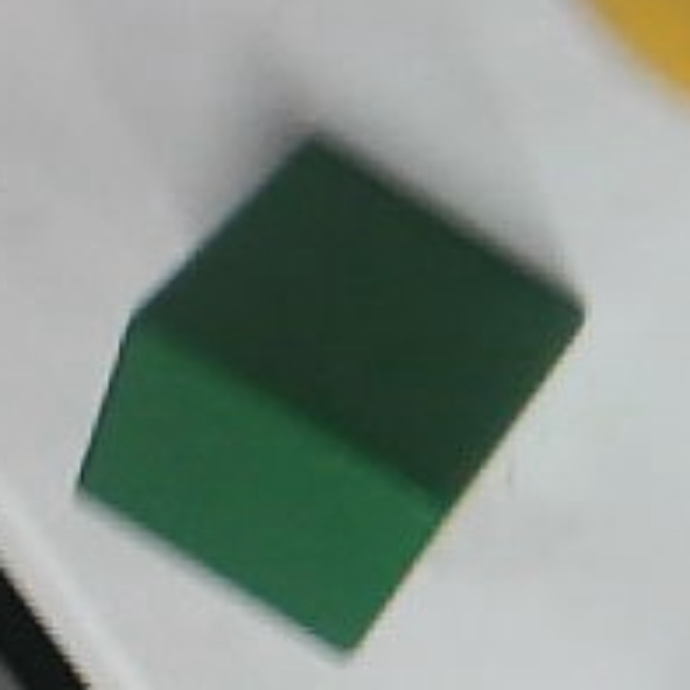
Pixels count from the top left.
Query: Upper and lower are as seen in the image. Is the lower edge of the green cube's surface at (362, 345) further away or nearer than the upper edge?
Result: nearer
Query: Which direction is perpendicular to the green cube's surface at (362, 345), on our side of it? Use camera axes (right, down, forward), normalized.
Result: [0.24, -0.59, -0.77]
